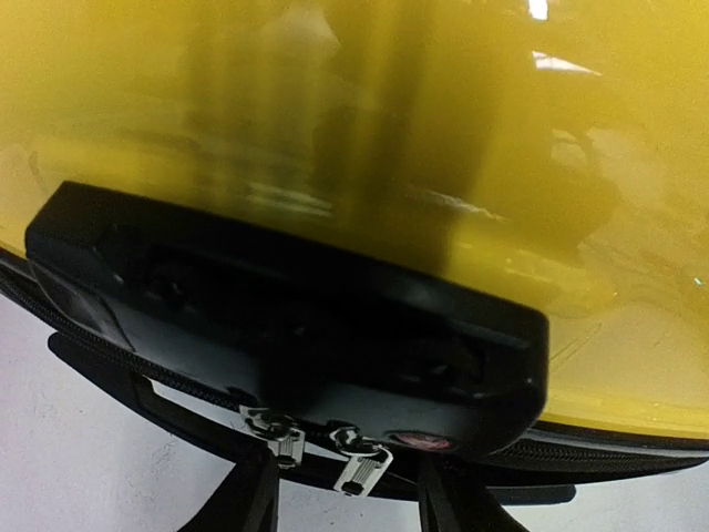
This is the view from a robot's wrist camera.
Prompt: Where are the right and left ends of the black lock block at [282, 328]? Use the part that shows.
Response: [546, 400] and [27, 229]

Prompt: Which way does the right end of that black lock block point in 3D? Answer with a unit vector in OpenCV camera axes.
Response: [0.96, 0.29, -0.03]

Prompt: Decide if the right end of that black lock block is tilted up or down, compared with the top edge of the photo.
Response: down

